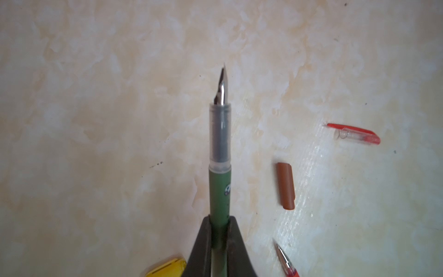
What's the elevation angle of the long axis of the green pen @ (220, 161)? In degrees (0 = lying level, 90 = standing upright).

18°

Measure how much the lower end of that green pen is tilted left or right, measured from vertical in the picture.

left by 1°

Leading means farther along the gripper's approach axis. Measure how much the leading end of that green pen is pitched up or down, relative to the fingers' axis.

up by 74°

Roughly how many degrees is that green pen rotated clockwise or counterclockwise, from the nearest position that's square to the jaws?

clockwise by 1°

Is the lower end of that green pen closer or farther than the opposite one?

farther

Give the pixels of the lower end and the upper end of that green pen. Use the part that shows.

(218, 276) and (221, 65)

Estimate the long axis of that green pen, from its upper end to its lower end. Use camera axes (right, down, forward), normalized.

[-0.01, 0.98, 0.20]

